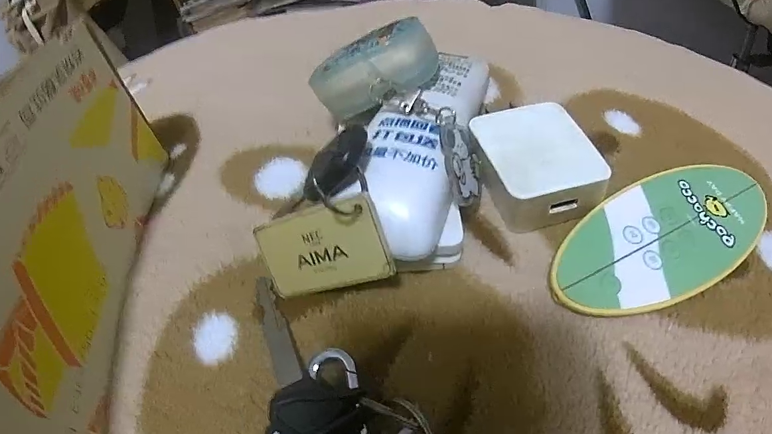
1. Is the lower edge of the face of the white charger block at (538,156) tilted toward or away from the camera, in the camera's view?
Toward
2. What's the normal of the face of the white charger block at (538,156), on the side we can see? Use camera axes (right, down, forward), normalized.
(-0.21, -0.57, -0.79)
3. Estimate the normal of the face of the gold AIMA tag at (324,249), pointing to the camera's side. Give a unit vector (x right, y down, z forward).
(-0.38, 0.14, -0.92)
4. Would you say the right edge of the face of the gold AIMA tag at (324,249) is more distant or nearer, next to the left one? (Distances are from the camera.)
Nearer
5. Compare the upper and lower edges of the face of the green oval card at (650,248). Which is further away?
Upper
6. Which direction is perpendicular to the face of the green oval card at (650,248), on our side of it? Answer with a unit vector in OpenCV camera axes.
(-0.19, -0.62, -0.76)
